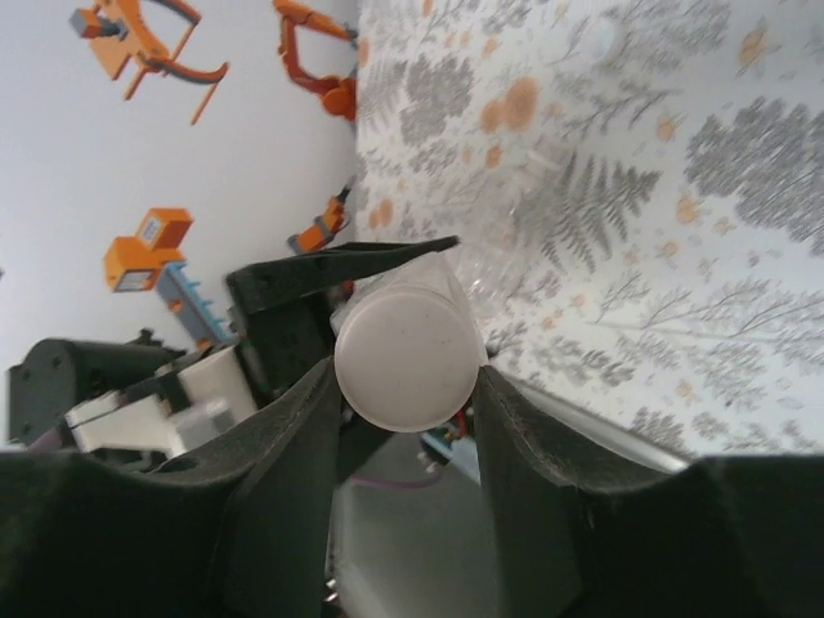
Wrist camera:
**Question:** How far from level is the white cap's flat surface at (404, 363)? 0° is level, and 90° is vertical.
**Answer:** 58 degrees

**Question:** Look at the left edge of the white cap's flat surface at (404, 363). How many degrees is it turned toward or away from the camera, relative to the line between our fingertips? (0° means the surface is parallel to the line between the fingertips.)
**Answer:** 1 degree away from the camera

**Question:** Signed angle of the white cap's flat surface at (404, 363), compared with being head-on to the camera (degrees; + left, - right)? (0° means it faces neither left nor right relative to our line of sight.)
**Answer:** 3

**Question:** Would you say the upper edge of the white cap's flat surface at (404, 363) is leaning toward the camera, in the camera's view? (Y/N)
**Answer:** Y

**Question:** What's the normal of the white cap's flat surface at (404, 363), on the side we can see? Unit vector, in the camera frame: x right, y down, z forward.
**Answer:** [-0.03, 0.17, -0.98]

